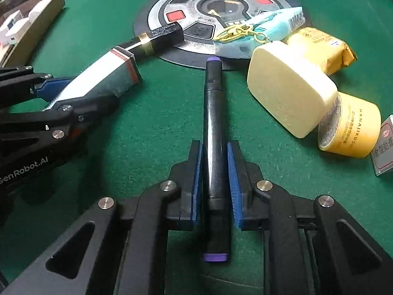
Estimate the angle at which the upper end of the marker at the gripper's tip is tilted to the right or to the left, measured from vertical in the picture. 0°
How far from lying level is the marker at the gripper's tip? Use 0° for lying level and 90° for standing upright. 1°
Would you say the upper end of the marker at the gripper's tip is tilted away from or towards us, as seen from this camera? Away from us
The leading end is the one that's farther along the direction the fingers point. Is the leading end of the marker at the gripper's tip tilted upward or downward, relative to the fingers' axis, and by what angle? Upward by 37°
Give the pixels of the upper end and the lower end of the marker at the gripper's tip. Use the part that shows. <214, 57> and <215, 262>
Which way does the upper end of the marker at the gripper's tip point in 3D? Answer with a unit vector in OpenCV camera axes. (0.04, -0.92, 0.39)
